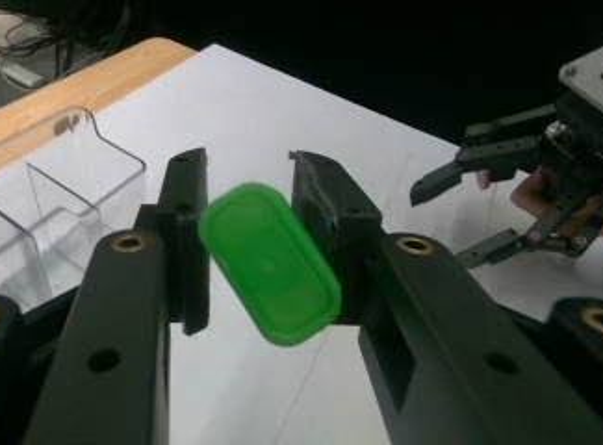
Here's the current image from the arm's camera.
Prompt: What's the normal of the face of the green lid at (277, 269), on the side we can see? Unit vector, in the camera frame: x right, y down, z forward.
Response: [0.09, -0.10, -0.99]

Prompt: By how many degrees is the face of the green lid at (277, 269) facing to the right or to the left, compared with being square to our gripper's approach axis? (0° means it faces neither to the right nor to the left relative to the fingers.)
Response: To the left by 6°

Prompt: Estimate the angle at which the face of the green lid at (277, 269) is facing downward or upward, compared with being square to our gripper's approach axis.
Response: Upward by 24°

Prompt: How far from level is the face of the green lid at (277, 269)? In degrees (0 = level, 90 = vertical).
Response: 39°

